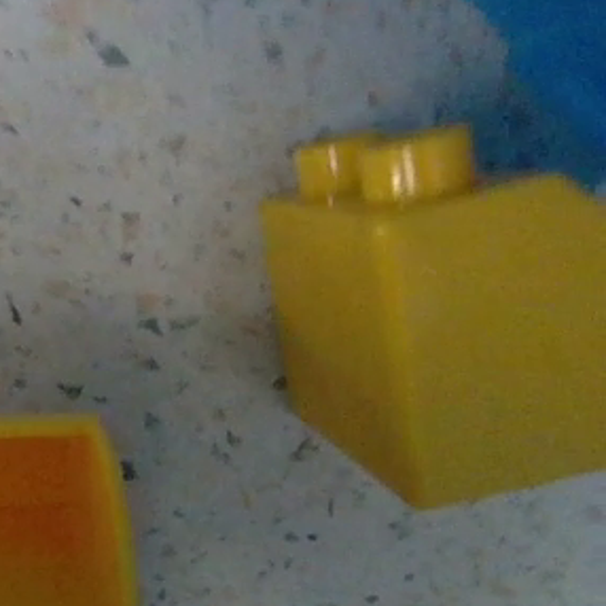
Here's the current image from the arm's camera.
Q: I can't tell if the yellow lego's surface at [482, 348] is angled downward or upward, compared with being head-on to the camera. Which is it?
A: down
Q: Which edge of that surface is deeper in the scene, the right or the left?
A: right
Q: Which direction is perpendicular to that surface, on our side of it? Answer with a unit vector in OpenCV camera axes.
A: x=0.34, y=0.16, z=-0.93
